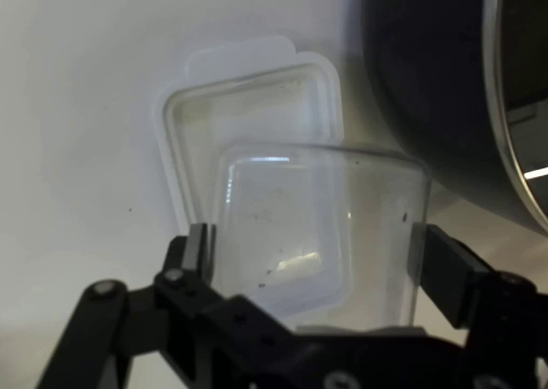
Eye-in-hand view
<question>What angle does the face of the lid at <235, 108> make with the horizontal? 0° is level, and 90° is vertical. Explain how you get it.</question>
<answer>Normal (right, down, forward): (0.18, 0.27, -0.95)
Up: (0.27, 0.32, -0.91)
Result: 6°.</answer>
